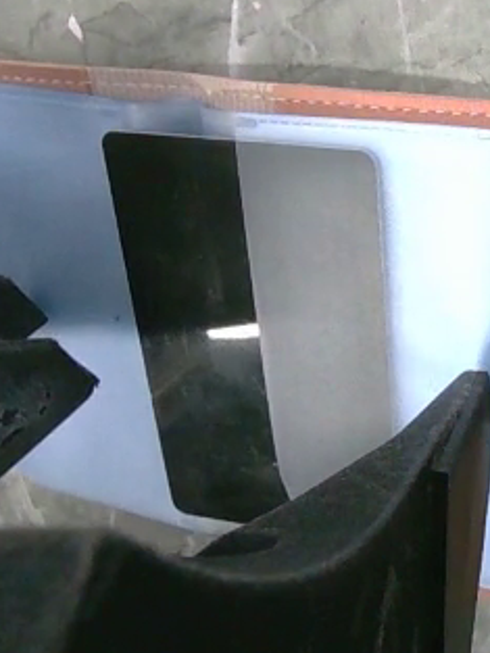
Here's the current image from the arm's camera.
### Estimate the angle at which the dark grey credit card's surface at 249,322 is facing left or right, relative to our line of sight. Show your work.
Normal (right, down, forward): x=-0.55, y=0.39, z=-0.74
Result: left by 37 deg

